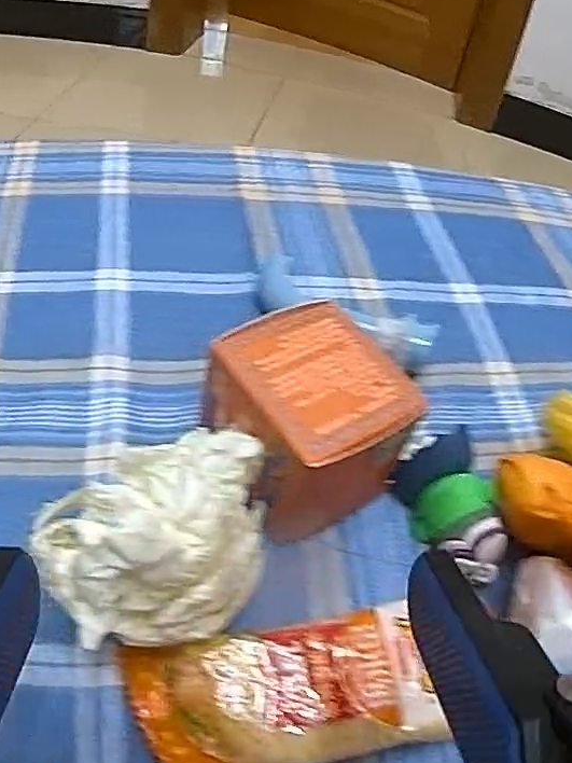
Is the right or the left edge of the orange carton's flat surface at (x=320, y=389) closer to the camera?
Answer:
The left edge
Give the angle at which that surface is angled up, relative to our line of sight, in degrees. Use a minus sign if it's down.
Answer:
39
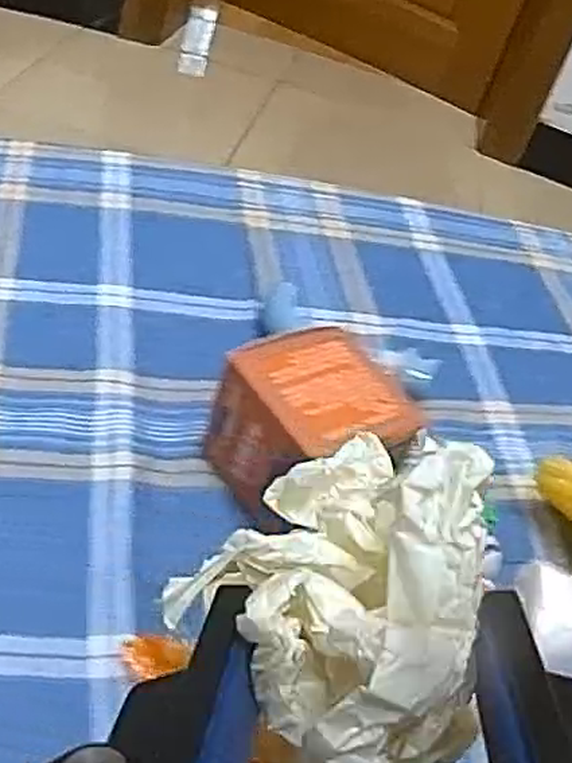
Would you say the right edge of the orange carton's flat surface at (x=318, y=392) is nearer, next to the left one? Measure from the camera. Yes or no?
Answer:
No
